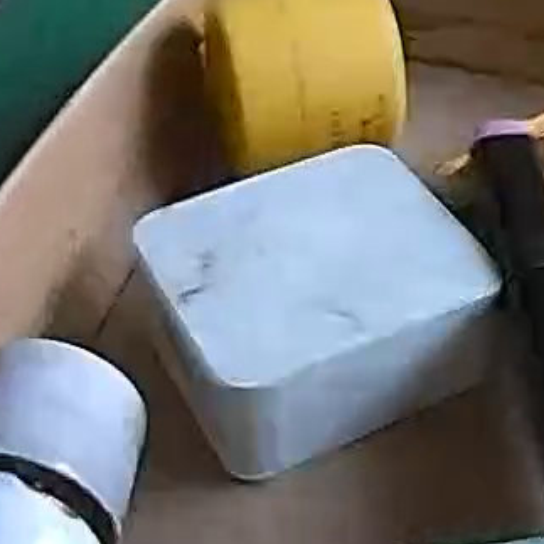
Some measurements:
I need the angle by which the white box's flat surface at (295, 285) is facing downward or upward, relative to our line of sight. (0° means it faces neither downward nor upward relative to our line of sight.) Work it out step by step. Normal (right, down, forward): (-0.07, -0.72, -0.69)
Result: 45 deg upward.
